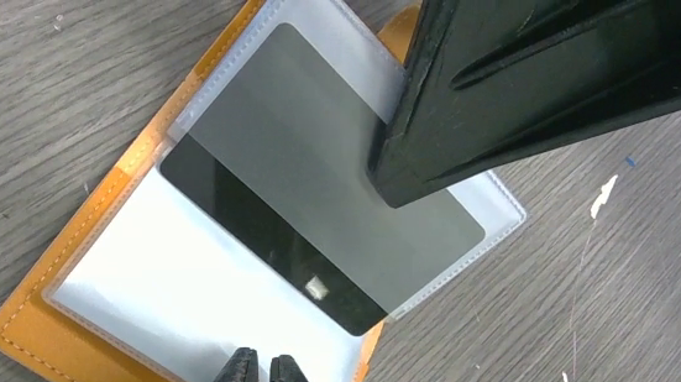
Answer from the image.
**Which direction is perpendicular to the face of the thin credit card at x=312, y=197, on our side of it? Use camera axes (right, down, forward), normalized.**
(0.04, 0.31, -0.95)

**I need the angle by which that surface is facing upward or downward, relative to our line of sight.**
Downward by 18°.

